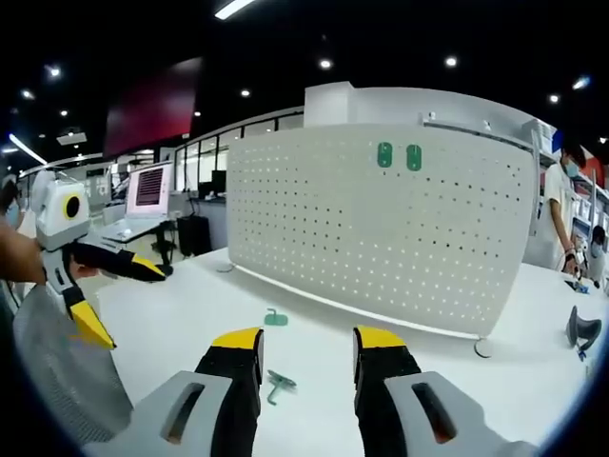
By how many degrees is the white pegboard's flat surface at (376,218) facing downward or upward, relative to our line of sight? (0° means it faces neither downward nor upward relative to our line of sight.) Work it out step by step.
Normal (right, down, forward): x=-0.53, y=0.18, z=-0.83
Result: 8 deg down

